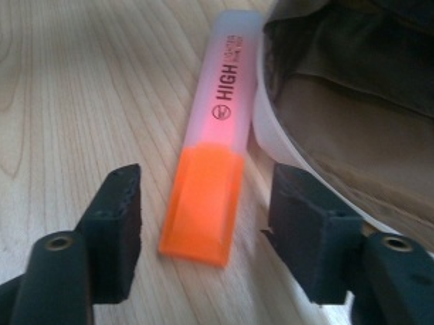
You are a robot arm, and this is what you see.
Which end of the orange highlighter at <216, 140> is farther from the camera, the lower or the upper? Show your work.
Ends: lower <193, 260>; upper <241, 9>
Axis, upper to lower (right, down, forward): (-0.16, 0.85, -0.50)
Result: upper

